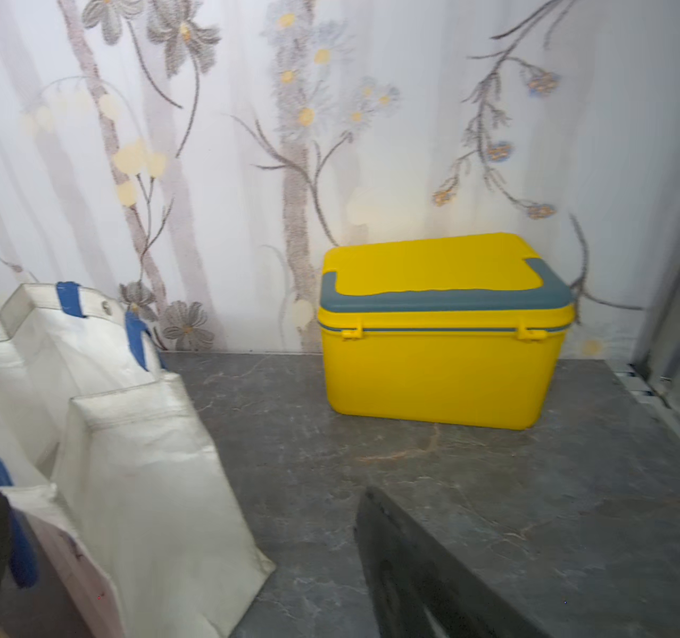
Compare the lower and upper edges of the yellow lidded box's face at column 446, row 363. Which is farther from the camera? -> lower
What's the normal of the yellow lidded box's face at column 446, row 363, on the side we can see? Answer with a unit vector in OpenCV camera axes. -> [-0.01, 0.58, -0.81]
